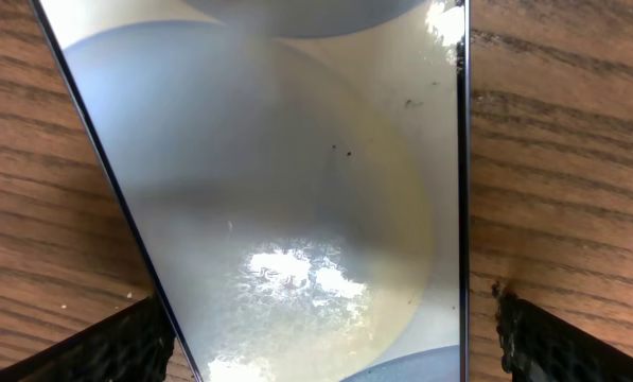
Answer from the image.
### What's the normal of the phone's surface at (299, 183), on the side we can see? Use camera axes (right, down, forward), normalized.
(-0.06, 0.36, -0.93)

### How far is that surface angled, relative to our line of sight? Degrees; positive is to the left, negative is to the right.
6

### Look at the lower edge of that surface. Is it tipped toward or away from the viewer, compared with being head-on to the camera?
away

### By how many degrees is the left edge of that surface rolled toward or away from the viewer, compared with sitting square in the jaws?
toward by 1 deg

